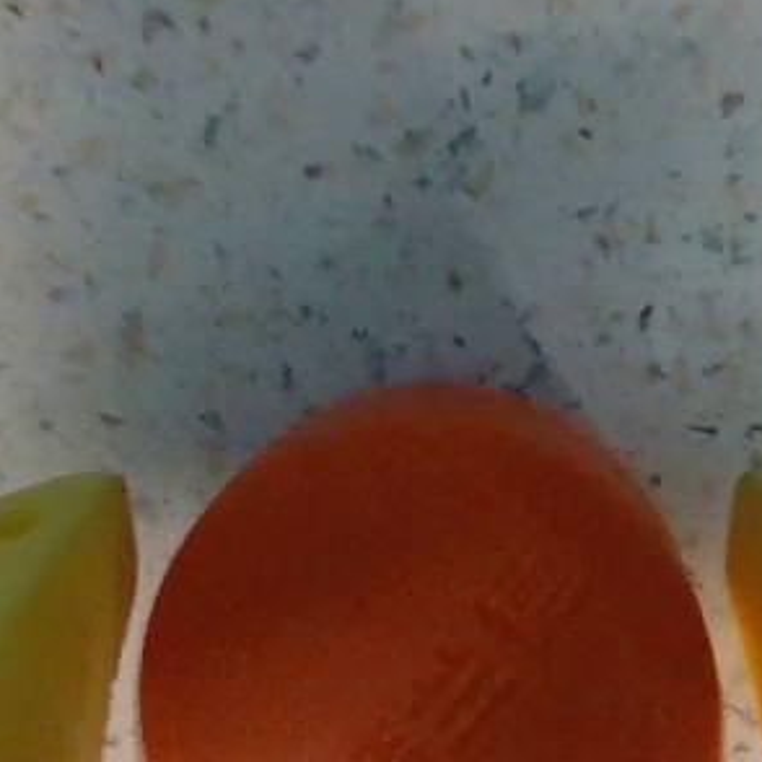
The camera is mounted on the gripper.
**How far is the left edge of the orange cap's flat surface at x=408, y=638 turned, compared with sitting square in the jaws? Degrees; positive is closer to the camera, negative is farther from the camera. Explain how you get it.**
Normal (right, down, forward): x=-0.11, y=0.13, z=-0.98
Line between the fingertips: x=1.00, y=0.00, z=-0.05
Result: -4

